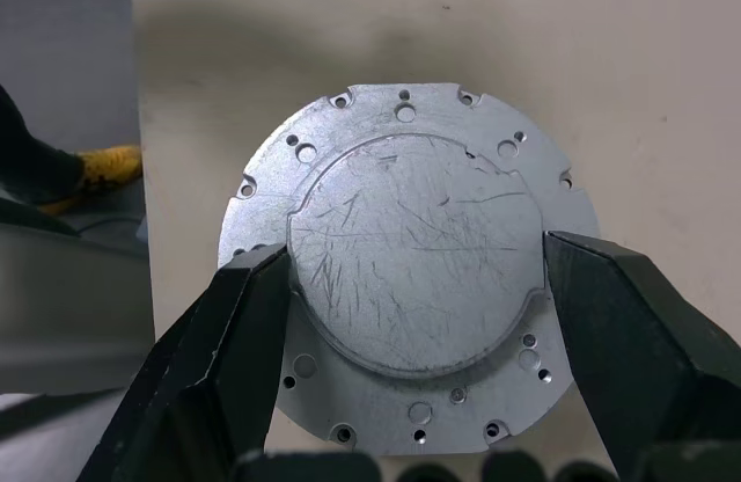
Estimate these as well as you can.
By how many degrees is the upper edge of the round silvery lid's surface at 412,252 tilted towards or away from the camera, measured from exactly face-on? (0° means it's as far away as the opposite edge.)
Away by 11 degrees
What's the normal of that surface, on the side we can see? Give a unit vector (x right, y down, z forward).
(0.01, -0.22, -0.98)
